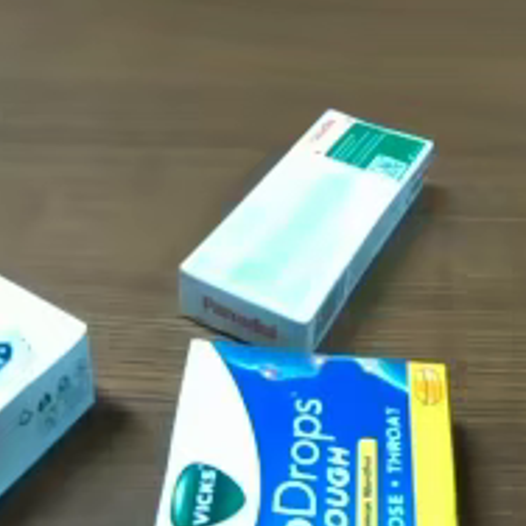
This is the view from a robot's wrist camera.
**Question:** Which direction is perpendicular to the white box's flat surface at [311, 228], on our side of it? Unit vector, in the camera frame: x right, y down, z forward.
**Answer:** [0.05, -0.72, -0.70]

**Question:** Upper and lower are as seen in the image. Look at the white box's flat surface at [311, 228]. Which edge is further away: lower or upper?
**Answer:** The upper edge.

